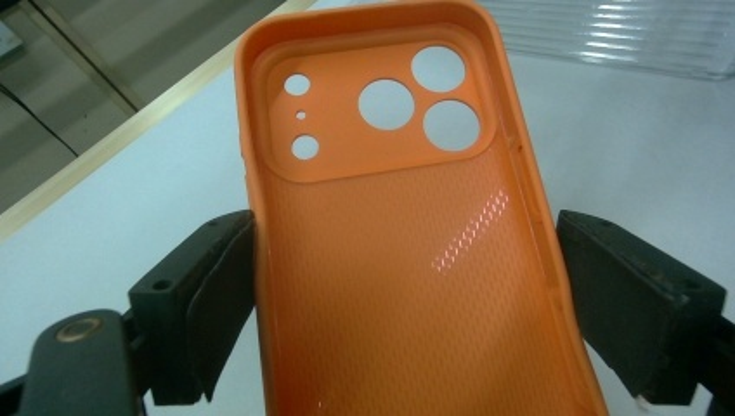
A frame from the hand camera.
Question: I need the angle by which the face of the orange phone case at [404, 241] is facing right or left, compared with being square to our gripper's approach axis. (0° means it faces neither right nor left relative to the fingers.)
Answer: 0°

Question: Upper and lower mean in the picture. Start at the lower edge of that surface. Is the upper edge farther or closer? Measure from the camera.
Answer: Farther

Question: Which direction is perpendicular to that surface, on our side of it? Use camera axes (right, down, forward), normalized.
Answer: x=0.00, y=-0.26, z=-0.97

